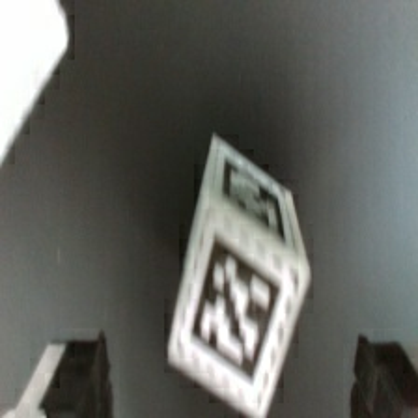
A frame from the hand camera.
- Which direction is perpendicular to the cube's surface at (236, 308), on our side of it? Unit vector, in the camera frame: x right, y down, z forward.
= (-0.11, 0.34, -0.93)
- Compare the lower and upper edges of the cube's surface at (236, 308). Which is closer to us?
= upper
